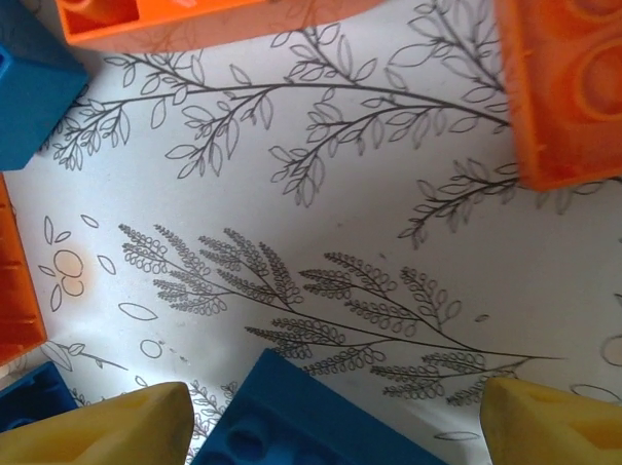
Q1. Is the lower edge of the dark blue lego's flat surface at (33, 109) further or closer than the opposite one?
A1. further

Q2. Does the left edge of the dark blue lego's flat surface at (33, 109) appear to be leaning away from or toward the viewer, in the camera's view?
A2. toward

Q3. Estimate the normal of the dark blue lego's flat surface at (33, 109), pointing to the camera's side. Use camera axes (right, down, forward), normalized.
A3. (0.71, 0.71, 0.06)

